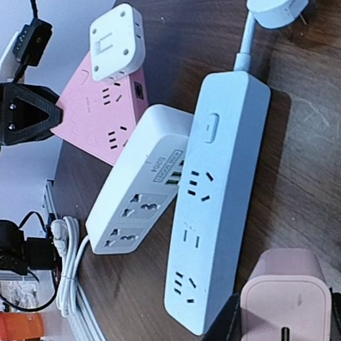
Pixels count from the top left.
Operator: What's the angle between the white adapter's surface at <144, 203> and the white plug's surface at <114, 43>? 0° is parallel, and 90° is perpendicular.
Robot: 66°
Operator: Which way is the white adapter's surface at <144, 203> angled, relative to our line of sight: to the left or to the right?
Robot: To the right
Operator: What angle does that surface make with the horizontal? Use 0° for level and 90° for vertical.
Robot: 90°
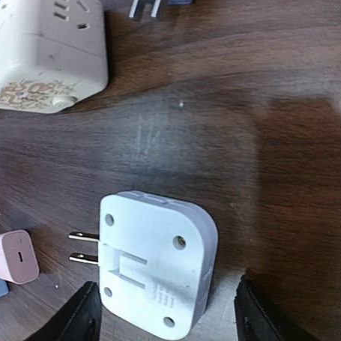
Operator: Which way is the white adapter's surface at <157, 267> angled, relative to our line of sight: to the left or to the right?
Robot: To the left
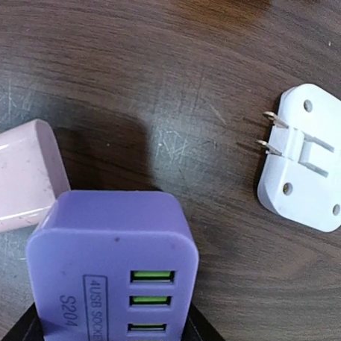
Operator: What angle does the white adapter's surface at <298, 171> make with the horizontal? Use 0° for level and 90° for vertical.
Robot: 2°
